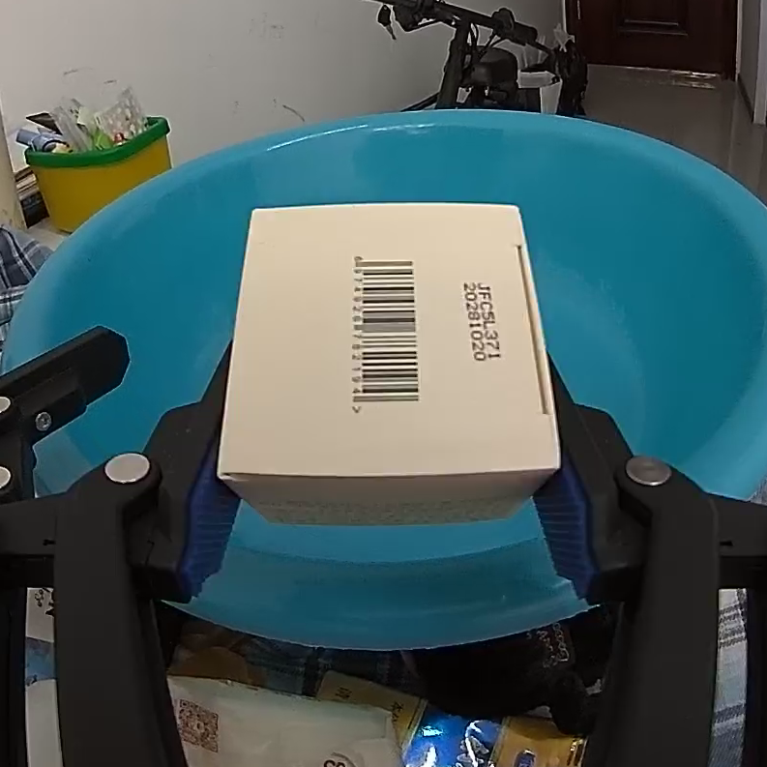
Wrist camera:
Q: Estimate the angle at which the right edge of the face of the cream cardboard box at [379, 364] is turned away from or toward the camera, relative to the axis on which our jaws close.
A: 0 degrees.
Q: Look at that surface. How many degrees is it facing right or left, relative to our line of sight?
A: Right by 1 degree.
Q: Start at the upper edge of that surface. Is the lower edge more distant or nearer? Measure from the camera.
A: Nearer.
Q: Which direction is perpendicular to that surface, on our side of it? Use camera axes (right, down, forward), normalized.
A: [0.02, -0.37, -0.93]
